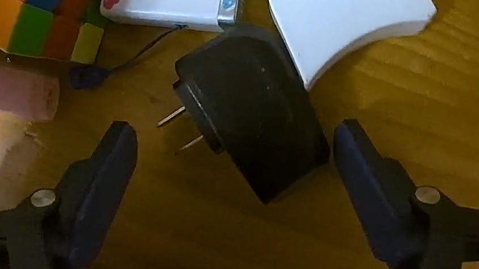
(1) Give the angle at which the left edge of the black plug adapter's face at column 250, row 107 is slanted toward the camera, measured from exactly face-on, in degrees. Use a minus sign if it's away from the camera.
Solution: -4
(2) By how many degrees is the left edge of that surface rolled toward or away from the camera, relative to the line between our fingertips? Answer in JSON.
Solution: {"direction": "away", "degrees": 6}
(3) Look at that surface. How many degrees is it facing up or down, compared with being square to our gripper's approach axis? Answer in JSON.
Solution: {"direction": "up", "degrees": 26}
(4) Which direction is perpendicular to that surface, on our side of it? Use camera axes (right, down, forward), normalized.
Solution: x=-0.10, y=0.09, z=-0.99
